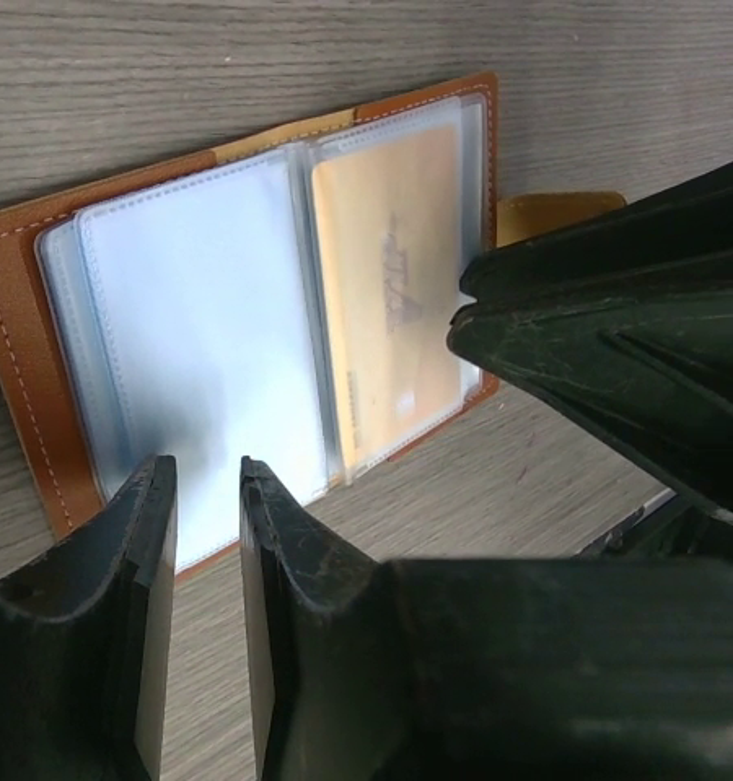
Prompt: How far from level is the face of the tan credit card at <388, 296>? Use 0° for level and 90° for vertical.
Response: 1 deg

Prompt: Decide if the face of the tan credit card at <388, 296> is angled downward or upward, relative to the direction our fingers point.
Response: up

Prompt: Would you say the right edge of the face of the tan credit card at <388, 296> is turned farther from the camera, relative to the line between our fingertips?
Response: yes

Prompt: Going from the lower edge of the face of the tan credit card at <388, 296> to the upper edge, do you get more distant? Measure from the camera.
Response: no

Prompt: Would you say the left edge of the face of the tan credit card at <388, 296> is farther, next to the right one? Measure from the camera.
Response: no

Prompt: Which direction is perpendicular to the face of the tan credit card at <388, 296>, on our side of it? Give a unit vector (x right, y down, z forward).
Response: [0.71, 0.28, -0.64]

